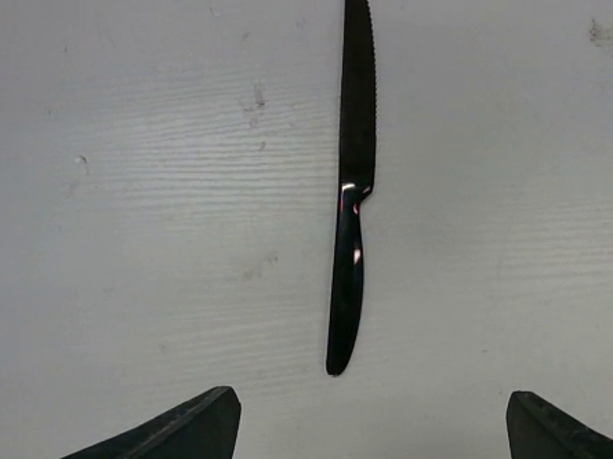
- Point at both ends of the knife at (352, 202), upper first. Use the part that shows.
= (365, 0) and (341, 376)
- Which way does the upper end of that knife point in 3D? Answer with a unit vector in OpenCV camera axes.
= x=0.07, y=-0.99, z=0.11
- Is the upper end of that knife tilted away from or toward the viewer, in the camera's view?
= away
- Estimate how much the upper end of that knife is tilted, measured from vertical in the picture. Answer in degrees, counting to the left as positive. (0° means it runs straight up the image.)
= -4
